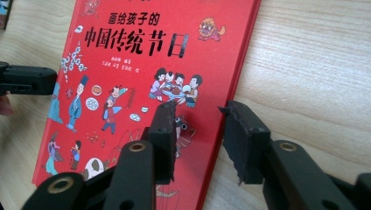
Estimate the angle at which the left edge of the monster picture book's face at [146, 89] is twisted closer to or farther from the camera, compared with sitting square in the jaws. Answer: 28° farther
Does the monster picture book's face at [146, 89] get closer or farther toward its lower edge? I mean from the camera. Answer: closer
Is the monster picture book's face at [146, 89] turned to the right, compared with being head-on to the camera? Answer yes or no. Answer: no
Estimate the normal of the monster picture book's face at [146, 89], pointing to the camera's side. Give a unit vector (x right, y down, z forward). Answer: x=-0.46, y=-0.09, z=-0.89
